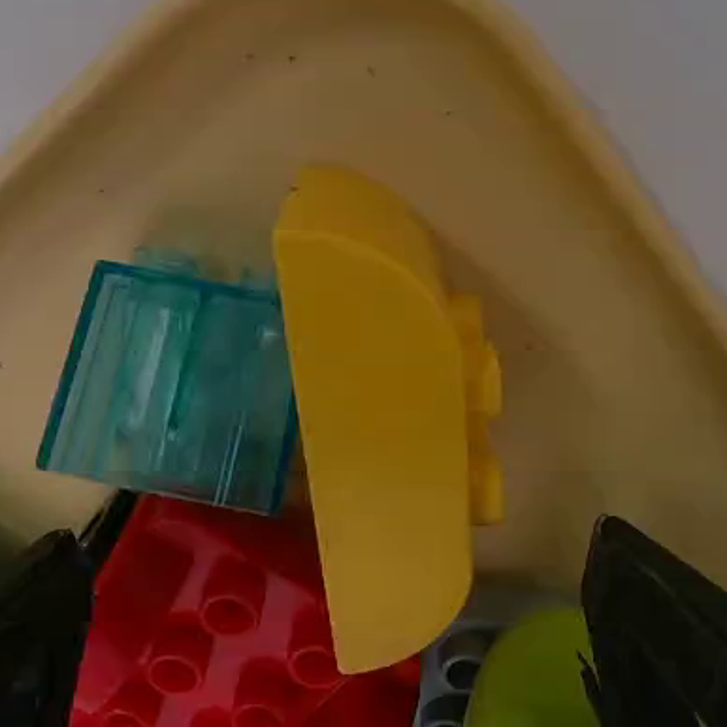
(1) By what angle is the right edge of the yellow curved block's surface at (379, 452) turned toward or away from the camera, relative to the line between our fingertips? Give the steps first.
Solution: Normal (right, down, forward): x=0.01, y=0.42, z=-0.91
Line between the fingertips: x=1.00, y=-0.01, z=0.04
Result: Toward the camera by 2 degrees.
